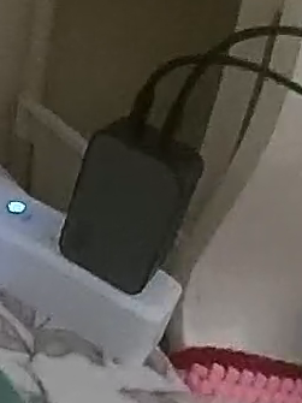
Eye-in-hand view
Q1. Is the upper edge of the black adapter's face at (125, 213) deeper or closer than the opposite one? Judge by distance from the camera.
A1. closer

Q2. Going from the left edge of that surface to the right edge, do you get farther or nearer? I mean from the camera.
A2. nearer

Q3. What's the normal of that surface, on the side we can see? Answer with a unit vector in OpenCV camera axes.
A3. (-0.29, 0.33, -0.90)

